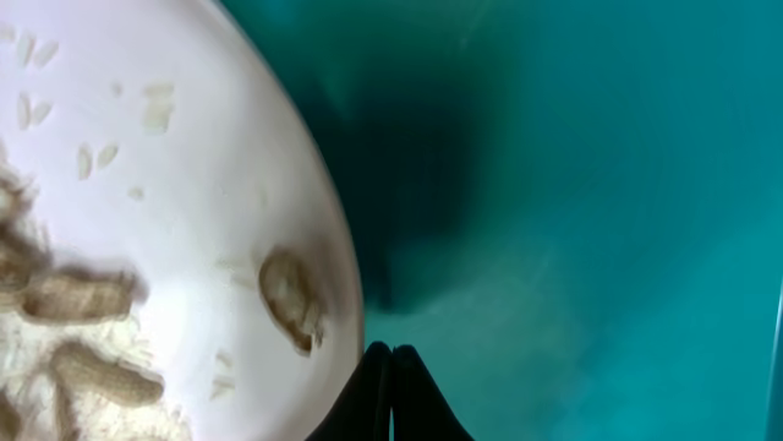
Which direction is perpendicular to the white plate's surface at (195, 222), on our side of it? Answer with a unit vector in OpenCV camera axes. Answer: (0.03, 0.22, -0.98)
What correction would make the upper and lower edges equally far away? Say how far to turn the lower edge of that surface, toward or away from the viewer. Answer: Turn it toward the viewer by 14 degrees.
